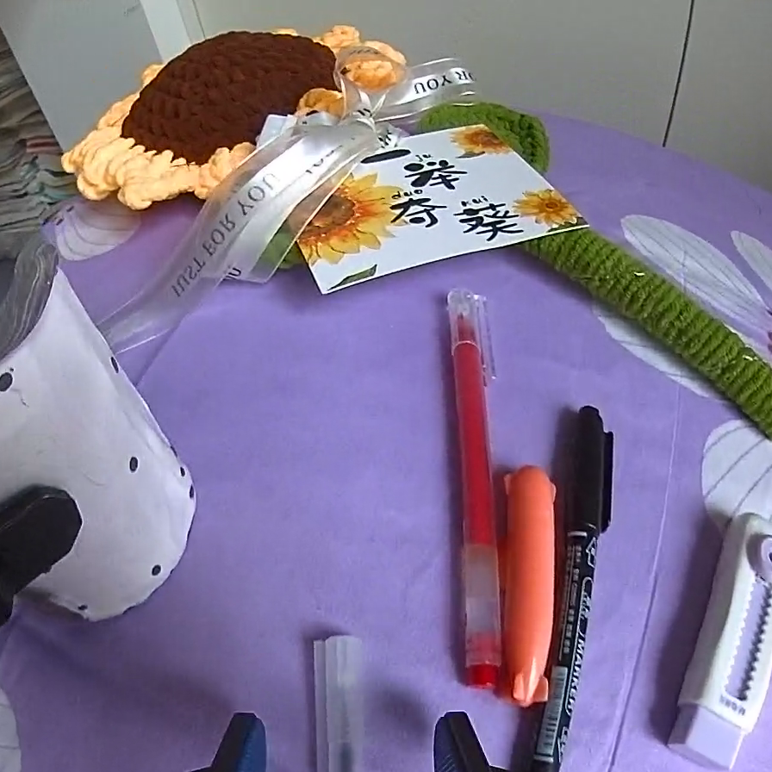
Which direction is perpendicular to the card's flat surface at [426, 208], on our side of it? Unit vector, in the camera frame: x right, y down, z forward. [-0.07, -0.53, -0.85]
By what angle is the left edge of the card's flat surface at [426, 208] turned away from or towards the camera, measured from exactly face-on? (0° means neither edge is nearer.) 1° away from the camera
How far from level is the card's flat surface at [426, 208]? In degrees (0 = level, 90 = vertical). 8°
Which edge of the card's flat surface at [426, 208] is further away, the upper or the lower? the upper edge
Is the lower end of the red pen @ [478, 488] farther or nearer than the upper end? nearer
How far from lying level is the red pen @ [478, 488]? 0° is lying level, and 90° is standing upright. 0°
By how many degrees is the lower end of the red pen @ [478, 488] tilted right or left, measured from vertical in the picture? 3° right
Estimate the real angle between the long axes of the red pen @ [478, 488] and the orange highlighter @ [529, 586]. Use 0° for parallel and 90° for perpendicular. 5°
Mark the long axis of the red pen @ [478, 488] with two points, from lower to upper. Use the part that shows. [482, 688] and [461, 289]
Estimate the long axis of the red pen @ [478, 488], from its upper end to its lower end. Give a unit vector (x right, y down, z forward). [-0.02, 0.77, -0.64]
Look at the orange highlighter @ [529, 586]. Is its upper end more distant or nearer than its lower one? more distant
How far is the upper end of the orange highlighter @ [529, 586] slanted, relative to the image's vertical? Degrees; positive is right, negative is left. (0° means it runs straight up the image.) 2
